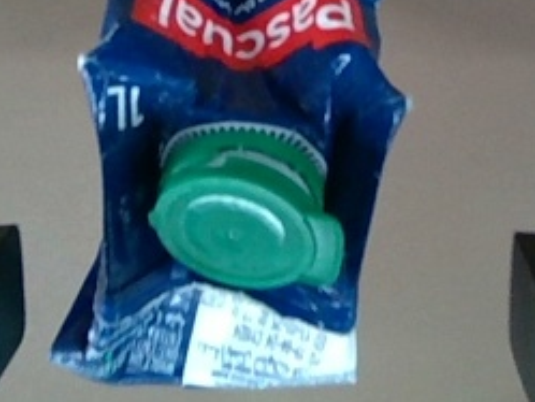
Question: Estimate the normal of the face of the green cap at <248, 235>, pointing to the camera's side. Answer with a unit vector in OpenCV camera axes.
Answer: [-0.22, 0.72, -0.65]

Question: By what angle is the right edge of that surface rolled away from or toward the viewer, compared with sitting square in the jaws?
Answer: 10° toward the viewer

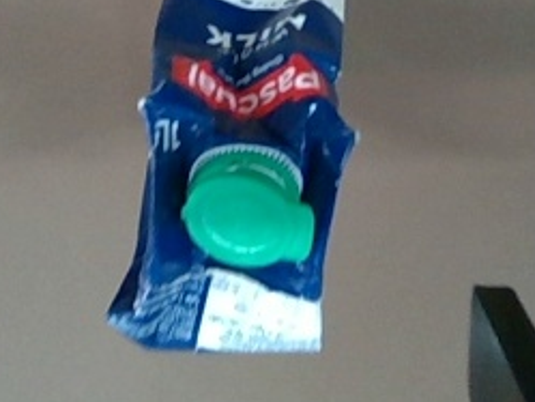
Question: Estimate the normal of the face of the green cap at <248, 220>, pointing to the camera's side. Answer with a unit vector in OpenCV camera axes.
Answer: [-0.18, 0.58, -0.80]

